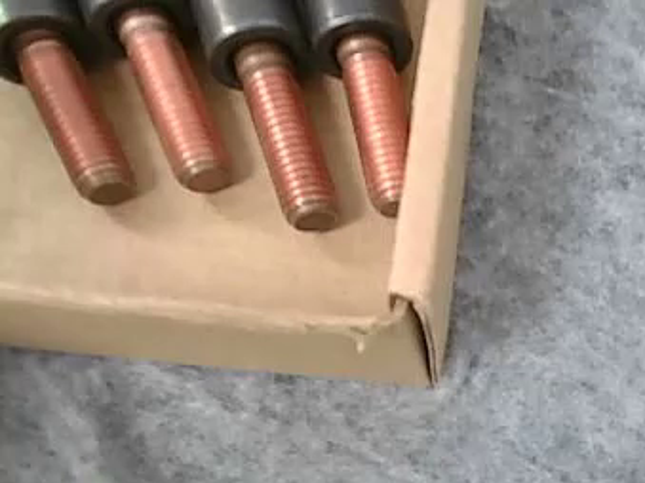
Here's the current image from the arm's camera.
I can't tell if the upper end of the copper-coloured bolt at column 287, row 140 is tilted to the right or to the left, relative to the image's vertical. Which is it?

To the left

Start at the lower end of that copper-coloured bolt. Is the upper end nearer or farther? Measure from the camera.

Farther

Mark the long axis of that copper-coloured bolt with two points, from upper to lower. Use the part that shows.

column 255, row 41 and column 318, row 231

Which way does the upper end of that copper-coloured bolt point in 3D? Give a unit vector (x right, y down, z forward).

(-0.25, -0.88, 0.40)

